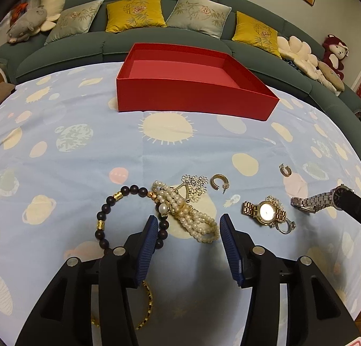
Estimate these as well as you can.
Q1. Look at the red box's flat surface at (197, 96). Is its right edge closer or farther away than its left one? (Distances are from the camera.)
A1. Farther away.

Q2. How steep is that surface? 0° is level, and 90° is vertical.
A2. 89 degrees.

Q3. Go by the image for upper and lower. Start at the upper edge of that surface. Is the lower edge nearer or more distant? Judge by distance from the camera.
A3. More distant.

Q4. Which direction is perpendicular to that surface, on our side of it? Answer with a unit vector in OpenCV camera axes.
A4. [0.15, 0.84, -0.53]

